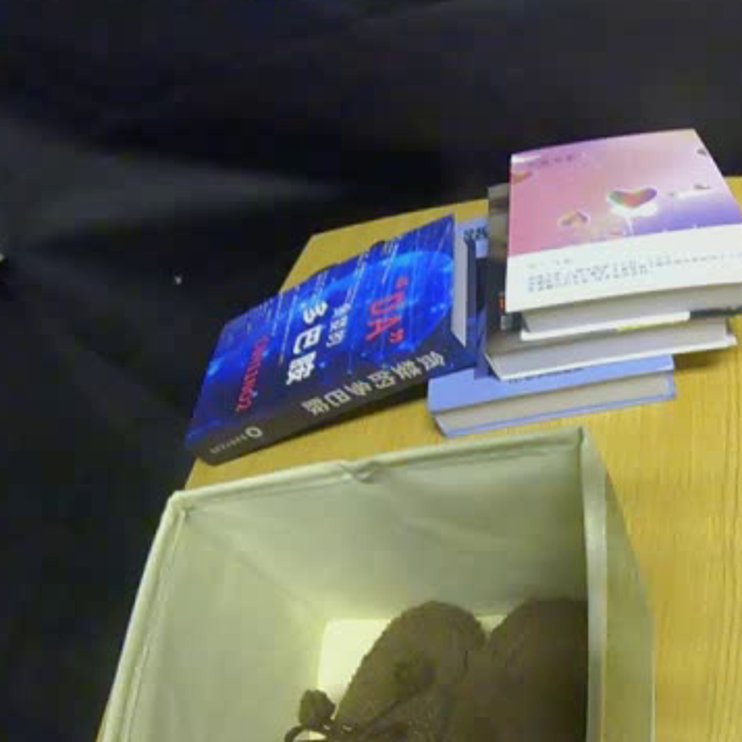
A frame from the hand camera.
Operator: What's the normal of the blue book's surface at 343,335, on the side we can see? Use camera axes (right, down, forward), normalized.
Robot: x=-0.59, y=-0.57, z=-0.56
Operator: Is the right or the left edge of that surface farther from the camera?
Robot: The left edge
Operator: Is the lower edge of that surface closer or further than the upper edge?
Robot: Closer
